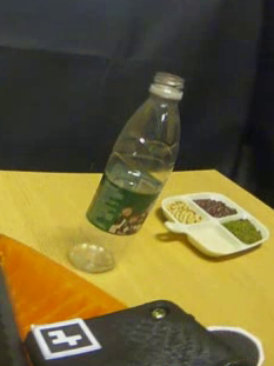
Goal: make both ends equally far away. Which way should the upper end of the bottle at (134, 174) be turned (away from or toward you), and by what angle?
turn it 19 deg away from me

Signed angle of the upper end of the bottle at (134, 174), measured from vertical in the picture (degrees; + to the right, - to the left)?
25

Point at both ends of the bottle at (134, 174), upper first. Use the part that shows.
(173, 74) and (81, 269)

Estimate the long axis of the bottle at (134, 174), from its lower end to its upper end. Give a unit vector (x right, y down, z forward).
(0.37, -0.88, -0.31)

